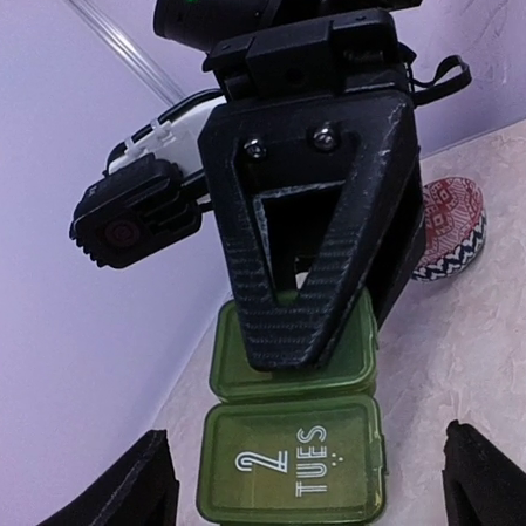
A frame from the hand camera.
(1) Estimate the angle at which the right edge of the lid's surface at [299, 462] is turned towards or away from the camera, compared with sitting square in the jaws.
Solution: towards the camera by 15 deg
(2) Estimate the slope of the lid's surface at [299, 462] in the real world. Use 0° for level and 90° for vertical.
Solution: 28 deg
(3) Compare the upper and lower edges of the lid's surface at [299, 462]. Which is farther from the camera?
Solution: the upper edge
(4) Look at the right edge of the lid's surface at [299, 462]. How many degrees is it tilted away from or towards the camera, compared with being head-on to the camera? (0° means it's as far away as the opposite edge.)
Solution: towards the camera by 17 deg
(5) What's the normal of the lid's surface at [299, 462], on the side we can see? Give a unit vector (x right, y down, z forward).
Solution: x=-0.35, y=-0.61, z=-0.71
